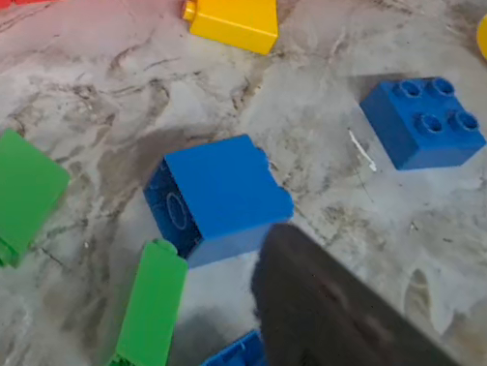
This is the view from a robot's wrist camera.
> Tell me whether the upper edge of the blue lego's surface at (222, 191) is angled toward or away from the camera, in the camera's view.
away
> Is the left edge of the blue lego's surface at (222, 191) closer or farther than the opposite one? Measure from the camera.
closer
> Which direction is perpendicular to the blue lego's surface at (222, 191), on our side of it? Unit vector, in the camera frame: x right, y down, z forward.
[0.36, -0.43, -0.83]
